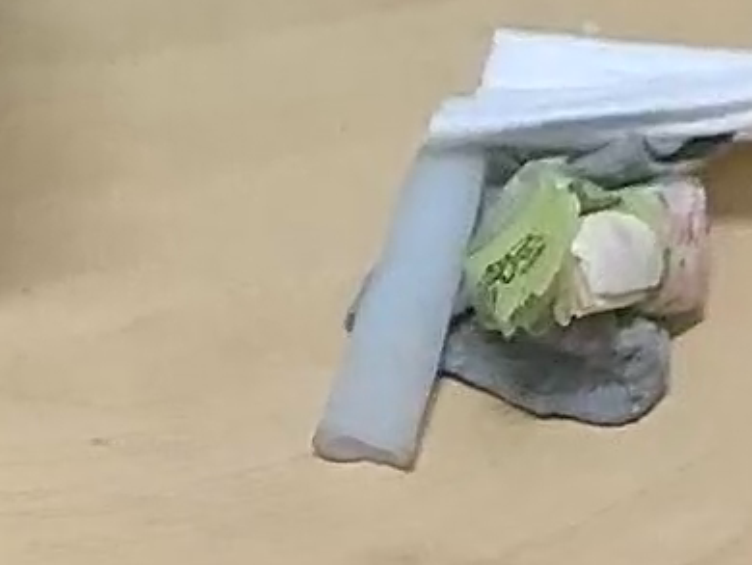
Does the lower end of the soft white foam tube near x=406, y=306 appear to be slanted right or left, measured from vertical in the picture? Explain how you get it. Ends: lower x=354, y=466; upper x=454, y=144
Result: Left.
